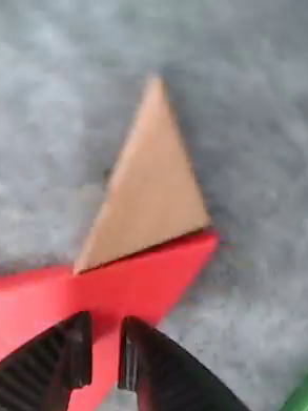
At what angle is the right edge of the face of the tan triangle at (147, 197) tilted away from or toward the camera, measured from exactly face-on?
Away from the camera by 6 degrees.

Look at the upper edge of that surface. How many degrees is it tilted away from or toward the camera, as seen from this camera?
Toward the camera by 23 degrees.

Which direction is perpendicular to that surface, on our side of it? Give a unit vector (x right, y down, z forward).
[0.11, 0.41, -0.91]

